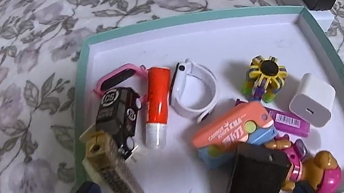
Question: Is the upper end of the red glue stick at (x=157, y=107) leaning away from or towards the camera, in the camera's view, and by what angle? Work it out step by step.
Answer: Ends: upper (x=161, y=67); lower (x=155, y=148)
Axis, lower to upper (right, down, forward): x=0.07, y=-0.99, z=0.08
Result: 2 deg away

